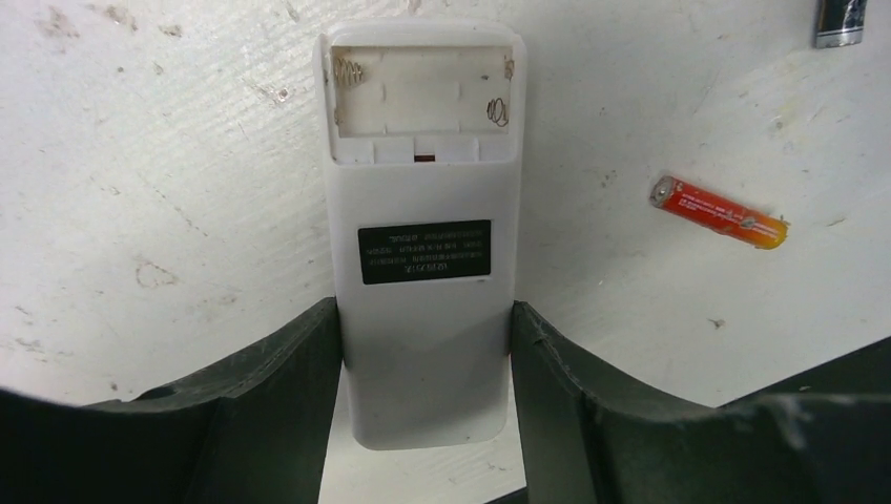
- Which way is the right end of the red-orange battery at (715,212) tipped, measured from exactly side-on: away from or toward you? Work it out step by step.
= Ends: right (784,239); left (653,188)
Axis, left to right (right, down, forward): (0.94, 0.32, 0.10)
Result: Away
